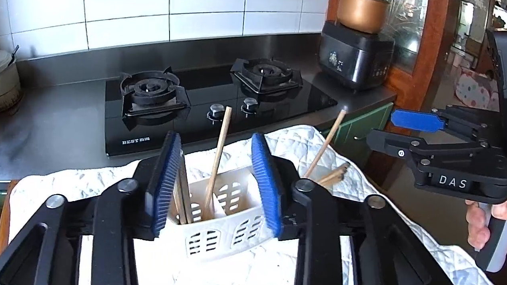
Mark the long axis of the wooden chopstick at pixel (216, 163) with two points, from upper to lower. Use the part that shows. (229, 106) and (202, 219)
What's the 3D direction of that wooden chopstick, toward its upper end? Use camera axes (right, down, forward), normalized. x=0.23, y=-0.95, z=-0.23
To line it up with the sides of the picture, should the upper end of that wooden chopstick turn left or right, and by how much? Turn it left by 13 degrees.
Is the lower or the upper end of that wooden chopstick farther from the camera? The lower end.
